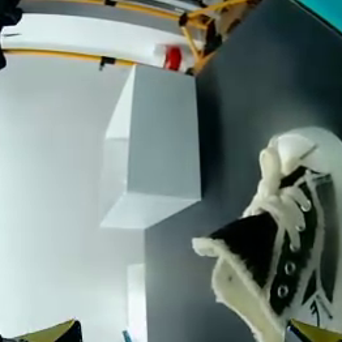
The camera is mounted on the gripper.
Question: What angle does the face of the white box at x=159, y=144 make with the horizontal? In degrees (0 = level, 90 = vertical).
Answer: 88°.

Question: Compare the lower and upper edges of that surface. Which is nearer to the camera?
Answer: The lower edge.

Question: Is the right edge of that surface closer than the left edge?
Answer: No.

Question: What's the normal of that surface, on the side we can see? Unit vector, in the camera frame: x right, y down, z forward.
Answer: (0.39, -0.33, -0.86)

